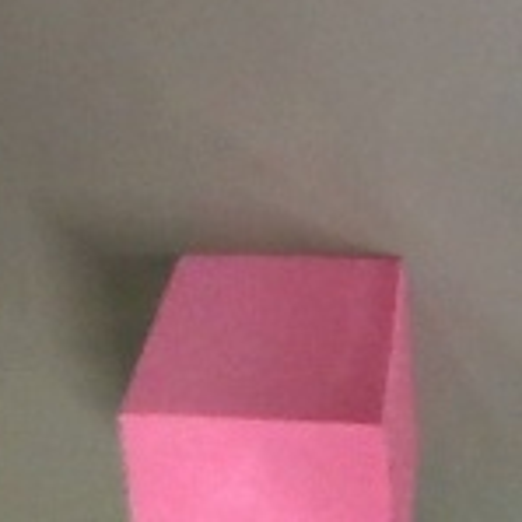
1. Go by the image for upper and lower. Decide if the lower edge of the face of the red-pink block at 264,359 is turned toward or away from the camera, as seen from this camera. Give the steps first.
Normal (right, down, forward): [-0.07, -0.86, -0.51]
Result: Toward.
